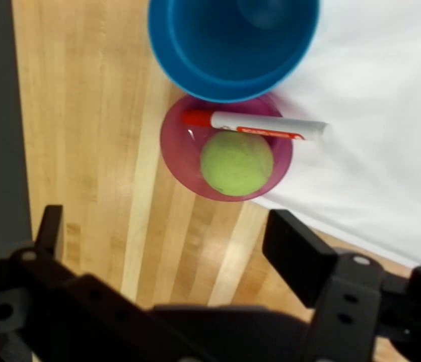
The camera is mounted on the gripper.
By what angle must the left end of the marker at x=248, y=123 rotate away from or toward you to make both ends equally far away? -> turn it toward me by 32°
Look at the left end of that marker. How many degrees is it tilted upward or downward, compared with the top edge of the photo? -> up by 7°
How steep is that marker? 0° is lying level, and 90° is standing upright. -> 24°
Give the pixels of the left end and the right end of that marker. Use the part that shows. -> x=181, y=115 and x=325, y=133
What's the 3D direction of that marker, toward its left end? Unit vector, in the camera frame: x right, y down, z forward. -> (-0.79, -0.23, 0.57)
